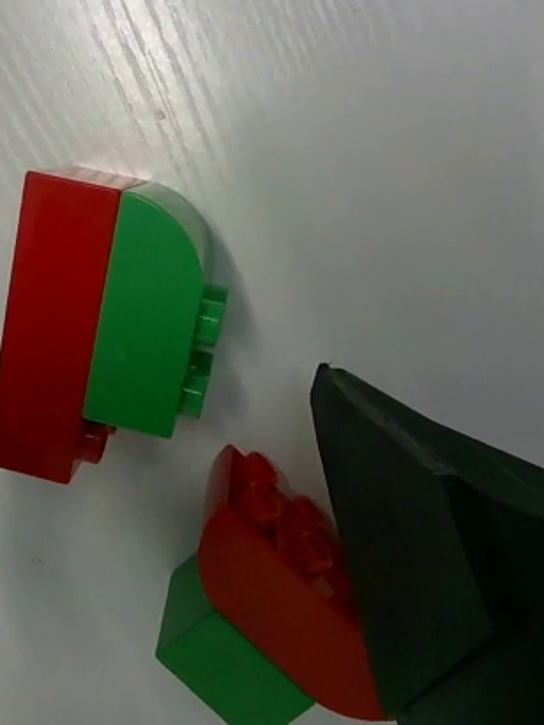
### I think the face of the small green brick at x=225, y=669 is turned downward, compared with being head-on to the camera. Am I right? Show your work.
Normal (right, down, forward): x=0.00, y=0.30, z=-0.95
Result: yep

